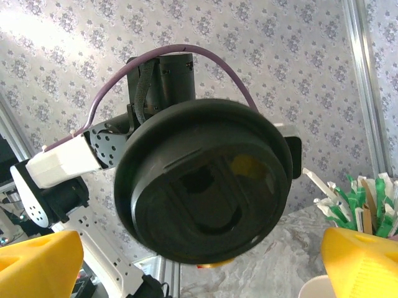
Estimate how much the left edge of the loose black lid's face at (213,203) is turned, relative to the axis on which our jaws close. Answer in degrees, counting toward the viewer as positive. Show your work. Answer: Normal (right, down, forward): (0.20, 0.44, -0.87)
Line between the fingertips: (1.00, -0.02, -0.01)
Result: 12
